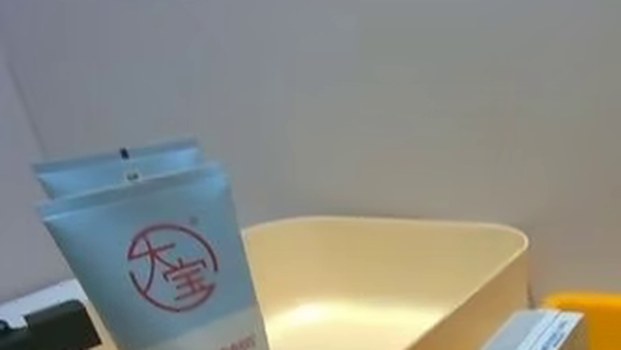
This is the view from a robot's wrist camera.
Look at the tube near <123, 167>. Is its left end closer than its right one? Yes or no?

yes

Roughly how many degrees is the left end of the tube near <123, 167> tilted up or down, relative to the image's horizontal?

down by 11°

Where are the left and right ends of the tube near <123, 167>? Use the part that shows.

<39, 182> and <200, 152>

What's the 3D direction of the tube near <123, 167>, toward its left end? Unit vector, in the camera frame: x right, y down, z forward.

[-0.87, 0.25, -0.42]

